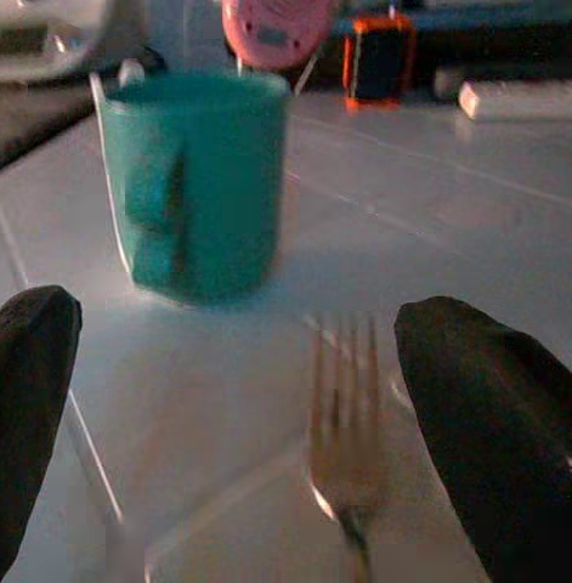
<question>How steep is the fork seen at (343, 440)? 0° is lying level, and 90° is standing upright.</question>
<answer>1 degree</answer>
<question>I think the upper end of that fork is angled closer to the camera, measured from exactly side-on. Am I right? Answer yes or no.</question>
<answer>No</answer>
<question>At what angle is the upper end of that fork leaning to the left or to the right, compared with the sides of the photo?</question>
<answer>6 degrees left</answer>
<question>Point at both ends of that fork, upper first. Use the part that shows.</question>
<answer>(329, 319) and (358, 582)</answer>
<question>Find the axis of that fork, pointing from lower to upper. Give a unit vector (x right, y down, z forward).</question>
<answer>x=0.01, y=-0.53, z=0.85</answer>
